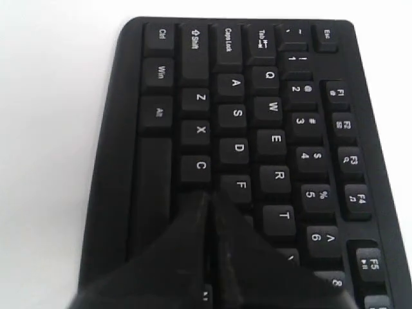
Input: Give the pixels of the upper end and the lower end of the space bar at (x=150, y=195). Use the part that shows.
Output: (x=156, y=137) and (x=143, y=259)
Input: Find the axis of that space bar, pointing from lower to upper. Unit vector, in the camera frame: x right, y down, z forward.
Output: x=0.04, y=-0.95, z=0.32
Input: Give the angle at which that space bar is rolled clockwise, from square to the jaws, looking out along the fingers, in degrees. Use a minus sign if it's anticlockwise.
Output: 2
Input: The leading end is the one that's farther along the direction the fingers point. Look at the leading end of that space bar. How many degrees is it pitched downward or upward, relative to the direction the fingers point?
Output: up by 49 deg
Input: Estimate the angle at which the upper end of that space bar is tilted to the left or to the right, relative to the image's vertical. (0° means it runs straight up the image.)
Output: right by 6 deg
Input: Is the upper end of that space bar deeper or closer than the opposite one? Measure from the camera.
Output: deeper
